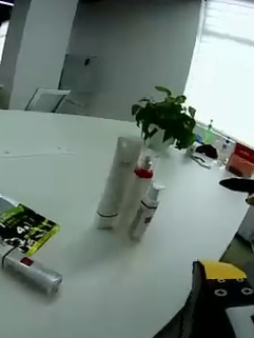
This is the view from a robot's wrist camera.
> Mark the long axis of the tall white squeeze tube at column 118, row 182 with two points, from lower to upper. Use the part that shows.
column 102, row 229 and column 132, row 136
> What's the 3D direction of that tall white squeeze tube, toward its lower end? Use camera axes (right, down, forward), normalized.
(-0.29, 0.90, 0.33)
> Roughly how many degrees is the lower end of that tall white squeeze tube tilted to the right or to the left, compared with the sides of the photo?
18° to the left
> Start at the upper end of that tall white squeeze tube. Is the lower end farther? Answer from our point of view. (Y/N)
Y
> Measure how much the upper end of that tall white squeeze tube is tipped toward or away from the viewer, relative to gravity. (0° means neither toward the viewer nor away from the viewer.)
0°
